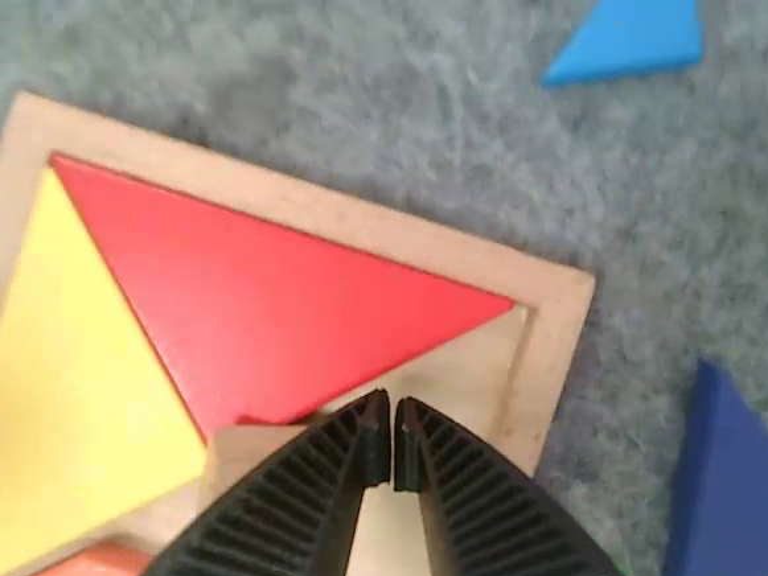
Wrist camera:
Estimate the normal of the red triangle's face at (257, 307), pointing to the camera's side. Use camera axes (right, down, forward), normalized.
(0.02, 0.03, -1.00)
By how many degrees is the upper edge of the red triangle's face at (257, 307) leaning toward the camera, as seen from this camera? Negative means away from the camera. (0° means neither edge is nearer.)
4
